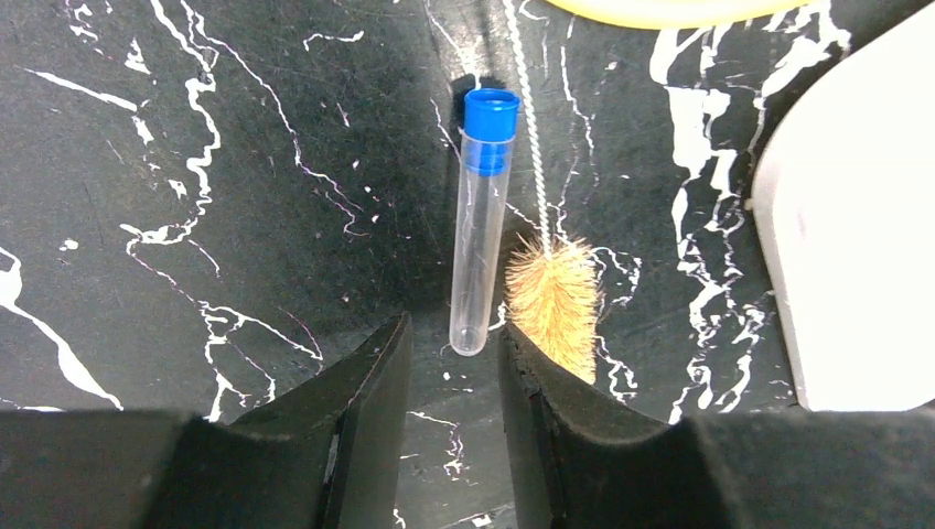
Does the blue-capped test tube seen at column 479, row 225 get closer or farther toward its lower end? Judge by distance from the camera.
farther

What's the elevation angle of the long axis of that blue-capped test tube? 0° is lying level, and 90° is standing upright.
3°

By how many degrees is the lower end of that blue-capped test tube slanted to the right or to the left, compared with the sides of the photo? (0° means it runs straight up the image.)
left by 6°

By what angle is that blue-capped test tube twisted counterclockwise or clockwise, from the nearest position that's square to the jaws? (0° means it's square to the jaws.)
CW by 3°

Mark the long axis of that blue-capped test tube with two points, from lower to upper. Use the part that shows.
column 465, row 355 and column 493, row 89

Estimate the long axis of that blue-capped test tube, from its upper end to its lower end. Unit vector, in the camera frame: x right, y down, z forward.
x=-0.07, y=0.78, z=0.63

